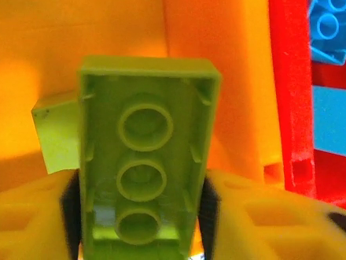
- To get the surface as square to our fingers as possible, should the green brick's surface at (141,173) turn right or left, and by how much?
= Turn it 3° left.
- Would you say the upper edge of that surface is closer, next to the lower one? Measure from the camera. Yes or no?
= Yes.
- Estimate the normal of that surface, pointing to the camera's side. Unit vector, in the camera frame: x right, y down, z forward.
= x=0.16, y=0.51, z=-0.85
